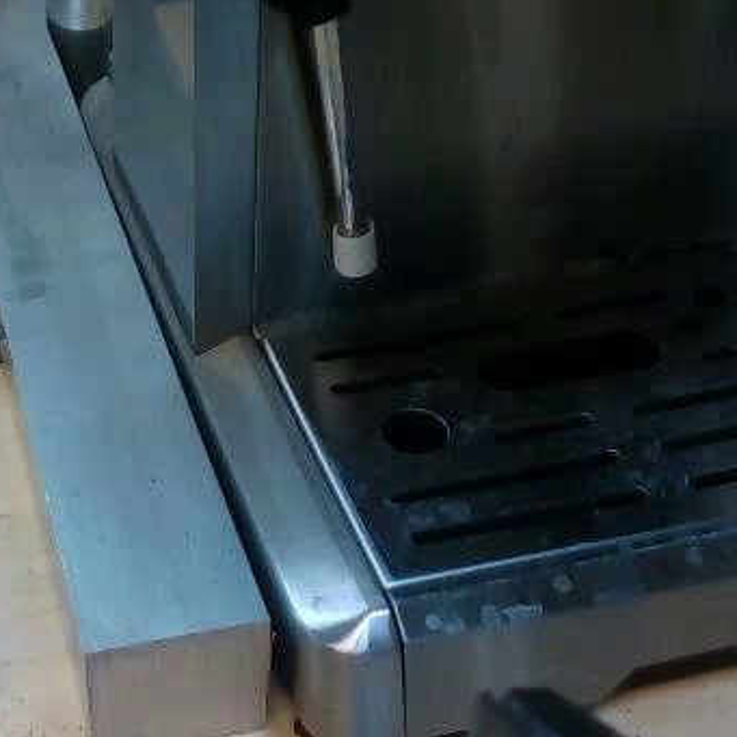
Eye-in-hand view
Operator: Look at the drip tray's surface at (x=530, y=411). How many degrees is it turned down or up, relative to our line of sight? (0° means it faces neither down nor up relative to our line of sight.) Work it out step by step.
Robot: Normal (right, down, forward): (0.08, -0.77, -0.64)
Result: 49 degrees up
